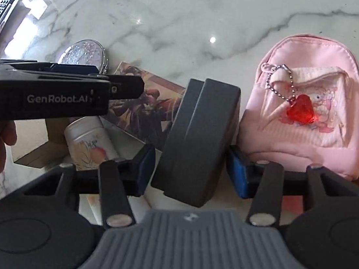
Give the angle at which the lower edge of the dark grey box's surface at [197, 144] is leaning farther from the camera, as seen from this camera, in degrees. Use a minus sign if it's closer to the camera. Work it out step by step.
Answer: Normal (right, down, forward): x=-0.17, y=-0.12, z=-0.98
Result: -4
